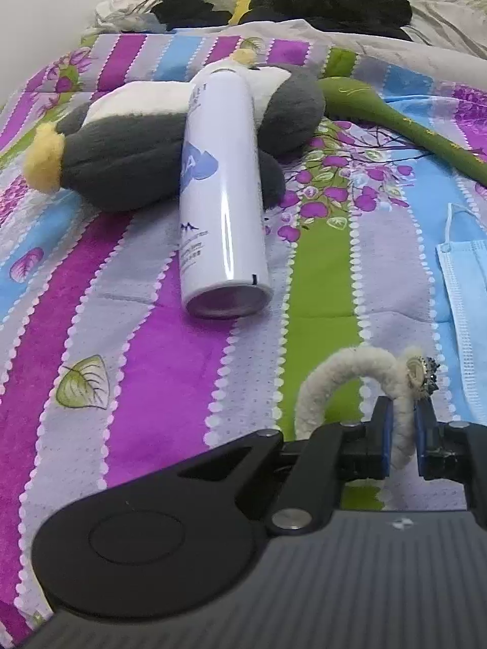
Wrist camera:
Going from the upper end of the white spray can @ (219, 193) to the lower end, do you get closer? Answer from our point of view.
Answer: Yes.
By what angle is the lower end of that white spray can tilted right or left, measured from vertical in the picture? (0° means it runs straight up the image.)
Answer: 0 deg.
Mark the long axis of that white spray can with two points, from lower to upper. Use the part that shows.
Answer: (226, 318) and (225, 69)
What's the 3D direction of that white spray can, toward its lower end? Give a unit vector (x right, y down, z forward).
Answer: (0.13, 0.94, -0.32)
